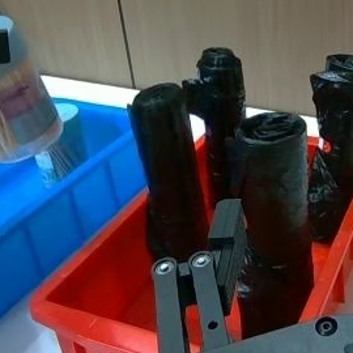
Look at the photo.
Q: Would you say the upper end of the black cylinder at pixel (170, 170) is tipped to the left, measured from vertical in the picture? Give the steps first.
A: Ends: upper (157, 84); lower (184, 260)
Result: Yes.
